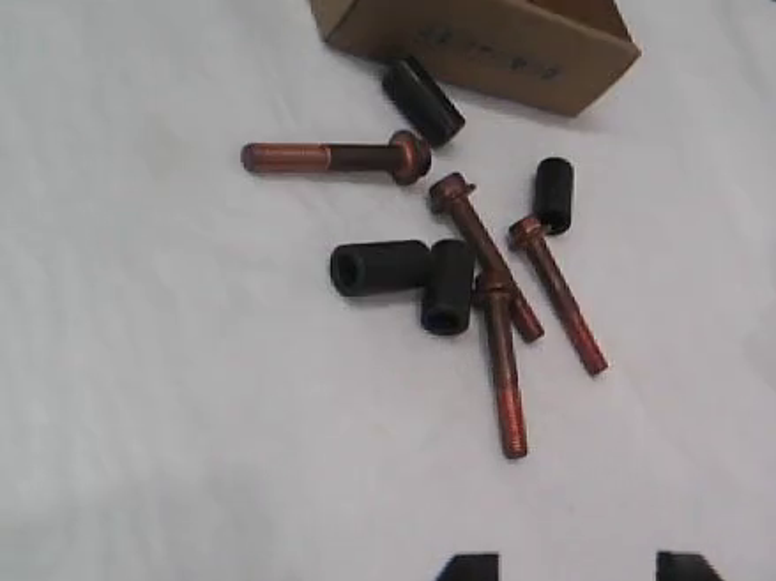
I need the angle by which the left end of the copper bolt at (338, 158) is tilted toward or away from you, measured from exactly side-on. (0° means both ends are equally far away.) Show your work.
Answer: Ends: left (241, 158); right (430, 157)
Axis, right to left (right, down, forward): (-0.78, 0.13, -0.61)
Result: 36° toward
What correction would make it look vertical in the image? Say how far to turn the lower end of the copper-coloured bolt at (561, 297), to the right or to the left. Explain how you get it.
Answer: Ends: lower (600, 373); upper (520, 219)
Result: turn it 27° left
